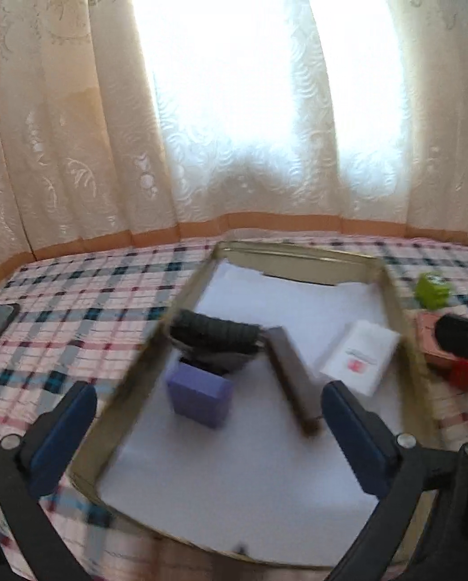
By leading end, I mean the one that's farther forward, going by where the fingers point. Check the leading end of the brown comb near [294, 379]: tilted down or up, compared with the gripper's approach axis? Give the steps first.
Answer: Ends: upper [270, 325]; lower [317, 434]
Axis, lower to upper (right, down, forward): [-0.26, -0.63, 0.74]
Fingers: [-0.10, -0.21, 0.97]
Result: Up
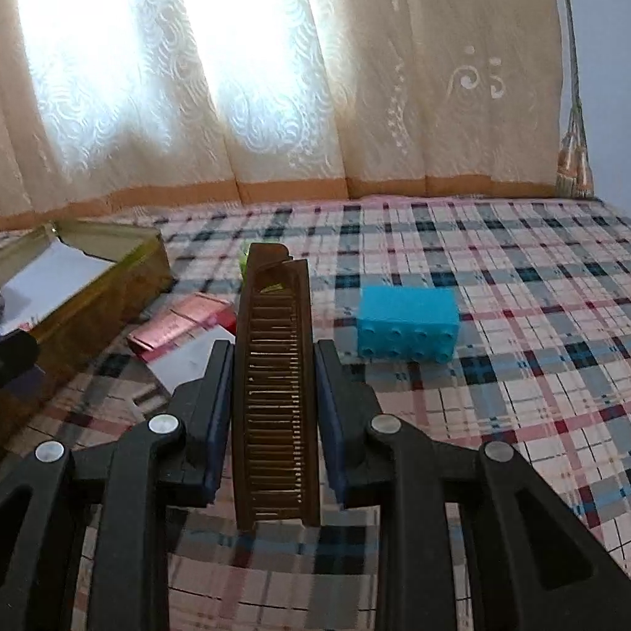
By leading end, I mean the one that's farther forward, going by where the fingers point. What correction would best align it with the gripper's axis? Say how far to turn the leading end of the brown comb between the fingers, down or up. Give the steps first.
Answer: Ends: upper [272, 243]; lower [276, 531]
Axis, lower to upper (right, down, forward): [-0.07, -0.87, 0.49]
Fingers: [-0.11, -0.41, 0.91]
Result: Turn it 36° down
